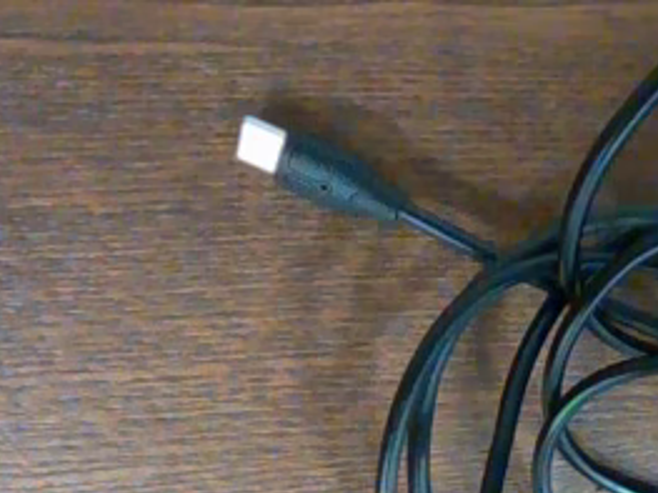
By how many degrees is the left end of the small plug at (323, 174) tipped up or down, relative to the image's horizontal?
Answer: Up by 25°
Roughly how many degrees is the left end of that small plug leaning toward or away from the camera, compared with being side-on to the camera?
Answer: Away from the camera by 3°
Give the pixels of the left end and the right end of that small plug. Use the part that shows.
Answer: (238, 134) and (403, 212)
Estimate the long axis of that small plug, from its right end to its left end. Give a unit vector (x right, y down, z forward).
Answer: [-0.92, -0.40, 0.01]
